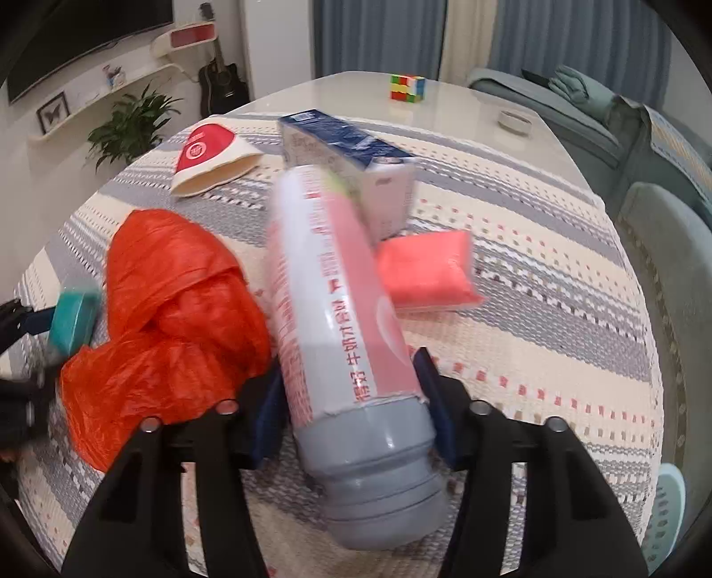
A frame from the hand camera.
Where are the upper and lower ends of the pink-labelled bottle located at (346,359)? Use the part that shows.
(303,165) and (398,546)
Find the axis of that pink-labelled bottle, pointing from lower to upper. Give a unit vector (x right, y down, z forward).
(-0.24, -0.82, 0.52)
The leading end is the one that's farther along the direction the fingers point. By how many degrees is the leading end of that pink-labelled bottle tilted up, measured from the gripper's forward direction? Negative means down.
43
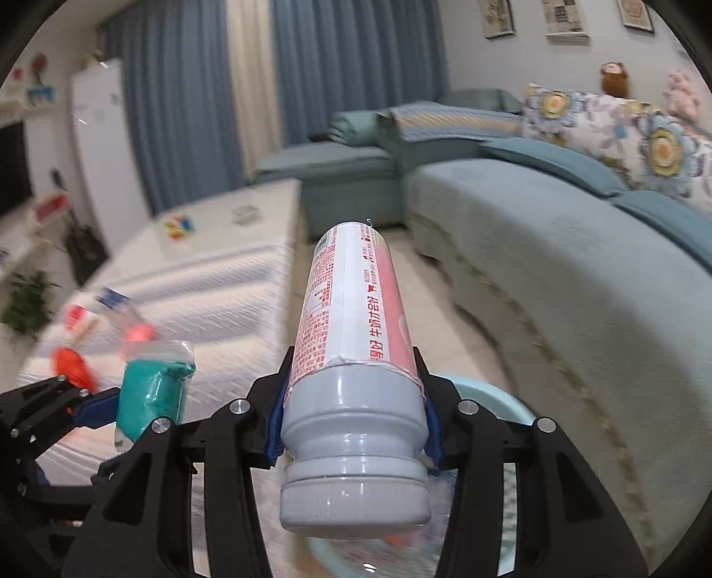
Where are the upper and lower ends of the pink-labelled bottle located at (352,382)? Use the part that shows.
(348,222) and (358,538)
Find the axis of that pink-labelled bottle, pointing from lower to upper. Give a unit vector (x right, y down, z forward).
(-0.03, -0.61, 0.79)
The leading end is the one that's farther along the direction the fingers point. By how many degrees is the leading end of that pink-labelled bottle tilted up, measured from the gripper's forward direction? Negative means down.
23
